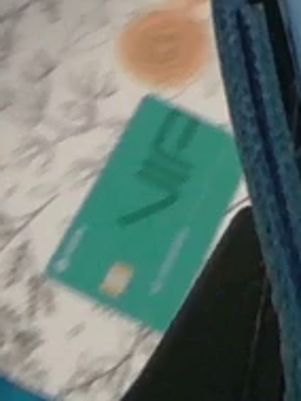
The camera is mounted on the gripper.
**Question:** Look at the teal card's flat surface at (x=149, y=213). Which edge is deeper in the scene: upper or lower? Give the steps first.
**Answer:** Normal (right, down, forward): x=0.06, y=-0.31, z=-0.95
Result: Upper.

